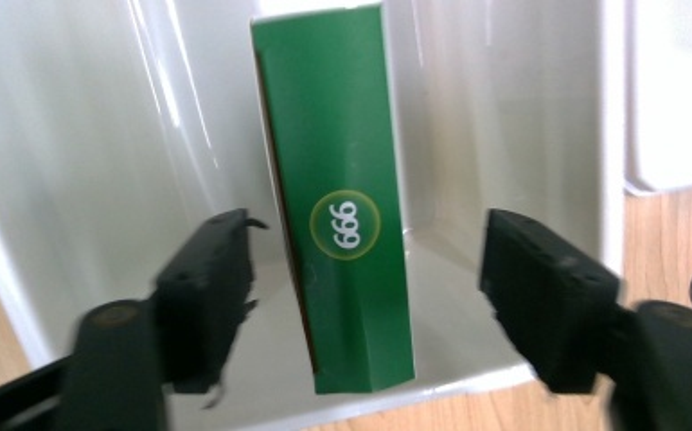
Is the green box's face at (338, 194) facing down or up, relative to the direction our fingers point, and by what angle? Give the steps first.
Normal (right, down, forward): [0.06, 0.35, -0.93]
Fingers: [-0.03, -0.31, 0.95]
Result: down by 3°
